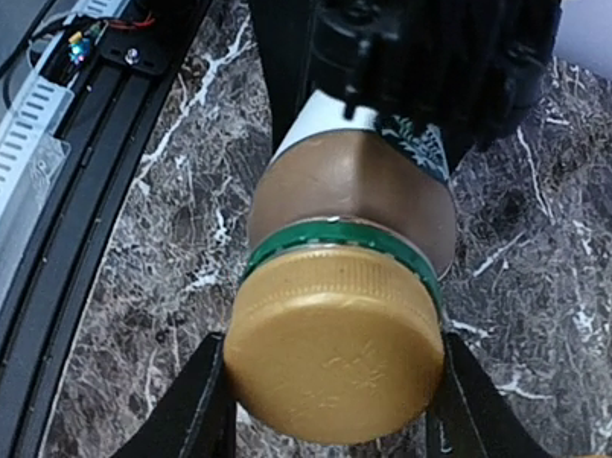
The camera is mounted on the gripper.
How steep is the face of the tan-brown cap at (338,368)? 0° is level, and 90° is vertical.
54 degrees

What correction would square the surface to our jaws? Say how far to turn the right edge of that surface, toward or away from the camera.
turn it away from the camera by 2 degrees

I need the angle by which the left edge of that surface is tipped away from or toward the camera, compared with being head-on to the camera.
away from the camera by 2 degrees

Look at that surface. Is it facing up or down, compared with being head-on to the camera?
down

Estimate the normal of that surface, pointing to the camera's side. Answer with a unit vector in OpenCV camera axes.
x=-0.08, y=0.45, z=-0.89

